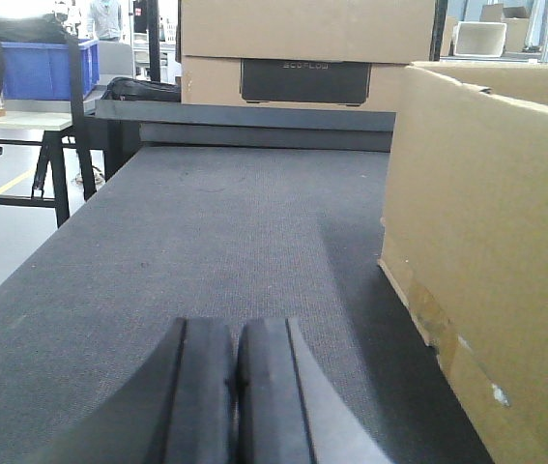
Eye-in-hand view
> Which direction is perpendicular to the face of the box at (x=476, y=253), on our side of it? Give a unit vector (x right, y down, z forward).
[-1.00, 0.02, -0.05]
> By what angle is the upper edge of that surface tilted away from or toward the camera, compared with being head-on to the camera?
toward the camera by 4 degrees
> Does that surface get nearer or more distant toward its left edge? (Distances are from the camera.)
more distant
